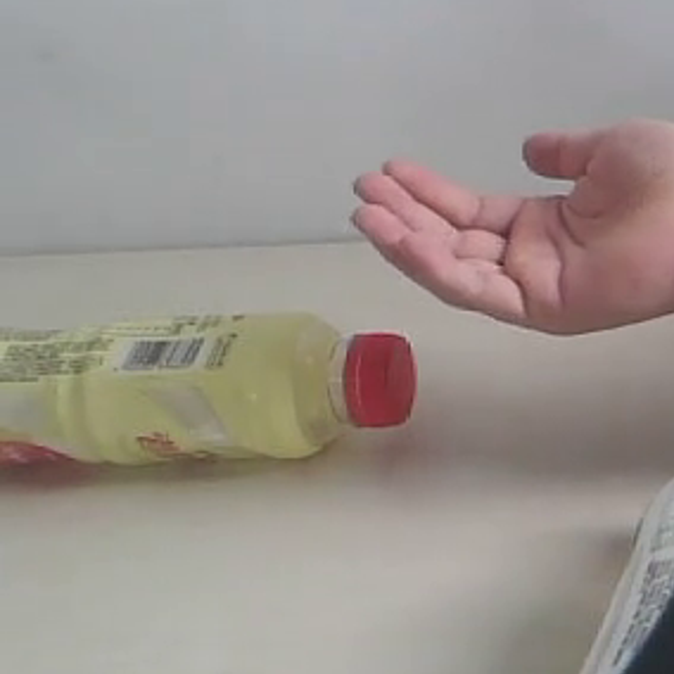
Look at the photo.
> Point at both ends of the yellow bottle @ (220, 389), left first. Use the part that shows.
(0, 402) and (413, 379)
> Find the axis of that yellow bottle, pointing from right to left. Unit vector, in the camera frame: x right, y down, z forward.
[-0.96, 0.05, 0.28]
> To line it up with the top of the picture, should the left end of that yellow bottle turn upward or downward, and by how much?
turn it 3° upward
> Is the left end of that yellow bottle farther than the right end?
yep
